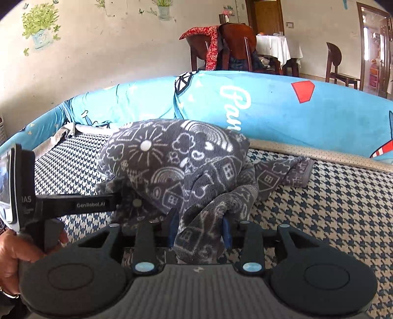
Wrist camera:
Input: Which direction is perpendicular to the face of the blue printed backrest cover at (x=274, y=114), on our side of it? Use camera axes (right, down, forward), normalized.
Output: x=-0.44, y=0.26, z=-0.86
